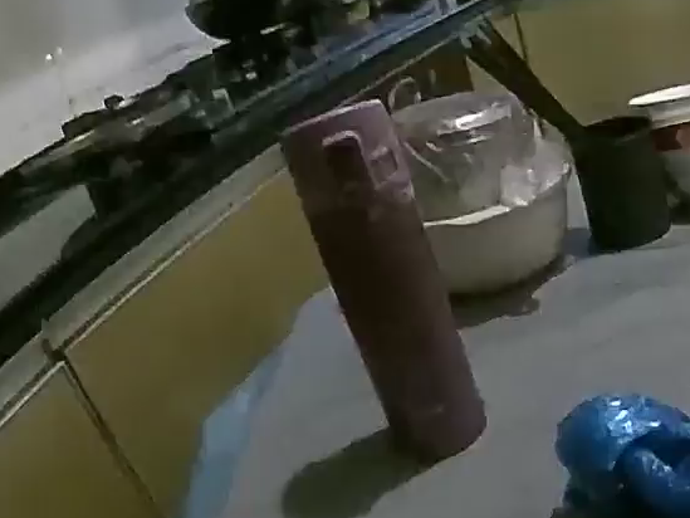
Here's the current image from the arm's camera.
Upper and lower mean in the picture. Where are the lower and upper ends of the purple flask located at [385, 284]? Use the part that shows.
[449, 455] and [326, 112]
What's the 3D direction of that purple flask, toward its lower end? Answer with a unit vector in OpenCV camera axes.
x=0.33, y=0.88, z=0.34
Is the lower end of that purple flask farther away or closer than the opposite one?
farther away
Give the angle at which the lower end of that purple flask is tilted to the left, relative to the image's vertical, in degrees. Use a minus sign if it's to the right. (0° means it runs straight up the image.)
-20
